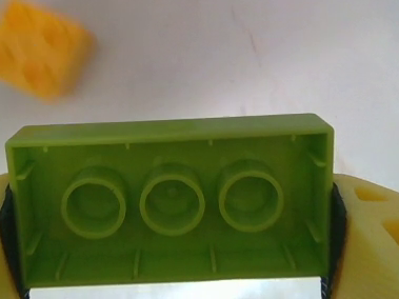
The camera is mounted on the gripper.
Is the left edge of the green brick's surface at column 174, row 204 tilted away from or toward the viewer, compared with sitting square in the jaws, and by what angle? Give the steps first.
Normal (right, down, forward): [0.07, 0.37, -0.93]
Line between the fingertips: [1.00, -0.02, 0.05]
Result: toward the viewer by 1 degree
